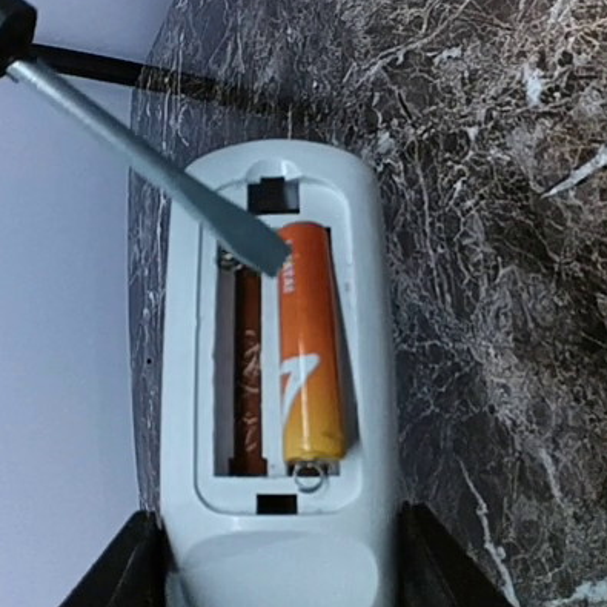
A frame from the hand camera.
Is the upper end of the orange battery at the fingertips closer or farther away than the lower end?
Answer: farther away
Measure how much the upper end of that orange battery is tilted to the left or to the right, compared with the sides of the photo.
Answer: 2° left
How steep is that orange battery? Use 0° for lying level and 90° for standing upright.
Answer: 5°
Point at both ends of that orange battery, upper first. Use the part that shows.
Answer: (304, 223) and (312, 464)
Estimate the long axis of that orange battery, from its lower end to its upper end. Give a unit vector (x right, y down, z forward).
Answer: x=-0.04, y=-0.95, z=0.32
